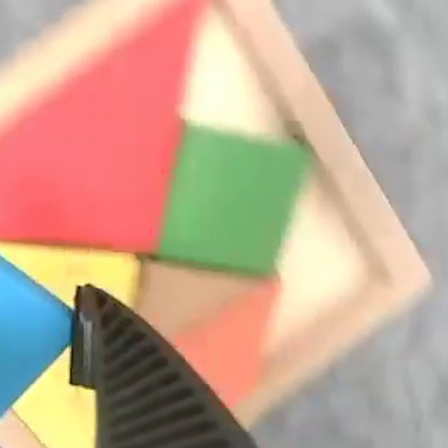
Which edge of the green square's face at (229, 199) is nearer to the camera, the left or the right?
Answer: left
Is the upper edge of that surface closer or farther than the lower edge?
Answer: closer
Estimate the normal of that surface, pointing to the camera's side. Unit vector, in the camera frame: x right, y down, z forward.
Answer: [0.47, 0.26, -0.84]
